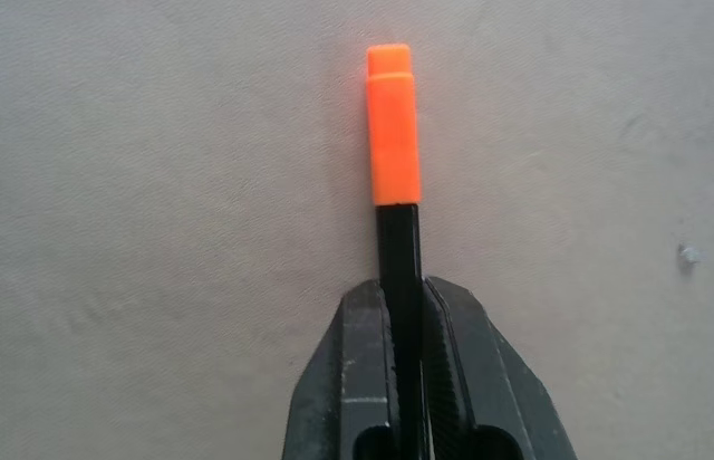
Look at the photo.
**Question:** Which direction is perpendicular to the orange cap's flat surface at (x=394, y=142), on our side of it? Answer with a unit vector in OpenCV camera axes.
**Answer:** x=0.00, y=-0.10, z=-1.00

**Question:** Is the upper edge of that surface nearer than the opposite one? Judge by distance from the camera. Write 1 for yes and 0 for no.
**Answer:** 0

